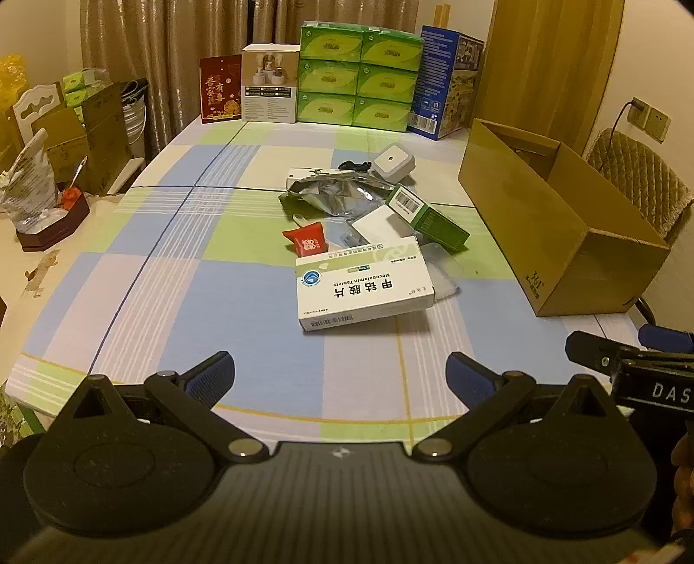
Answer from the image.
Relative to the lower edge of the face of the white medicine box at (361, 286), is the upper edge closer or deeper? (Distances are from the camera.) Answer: deeper
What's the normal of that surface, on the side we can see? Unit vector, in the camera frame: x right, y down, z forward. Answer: [-0.14, -0.56, -0.81]
